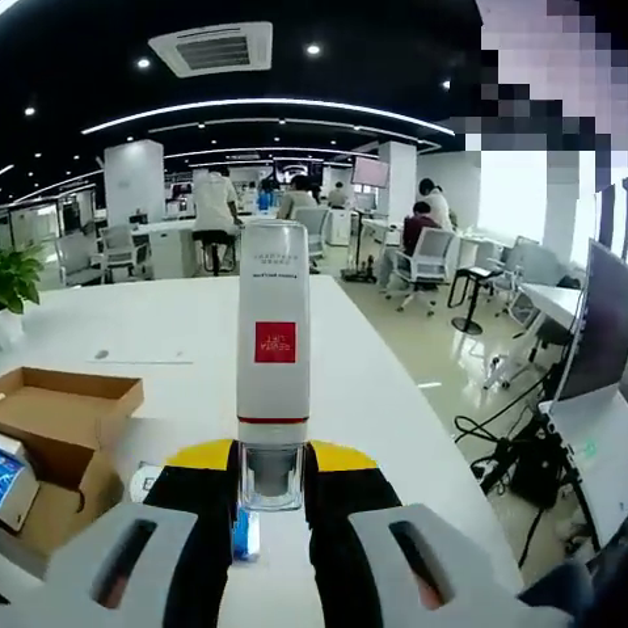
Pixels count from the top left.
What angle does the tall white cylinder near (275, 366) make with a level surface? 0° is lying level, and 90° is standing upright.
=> 55 deg
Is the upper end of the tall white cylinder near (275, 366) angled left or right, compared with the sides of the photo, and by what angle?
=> Right by 1 deg
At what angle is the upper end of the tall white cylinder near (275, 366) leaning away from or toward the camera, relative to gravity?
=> Away by 35 deg
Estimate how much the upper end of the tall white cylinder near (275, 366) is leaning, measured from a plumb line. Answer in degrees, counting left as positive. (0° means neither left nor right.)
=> -1
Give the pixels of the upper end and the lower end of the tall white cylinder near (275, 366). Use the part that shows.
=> (276, 220) and (271, 510)
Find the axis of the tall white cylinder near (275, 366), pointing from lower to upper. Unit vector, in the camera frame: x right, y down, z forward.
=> x=-0.01, y=-0.99, z=0.17
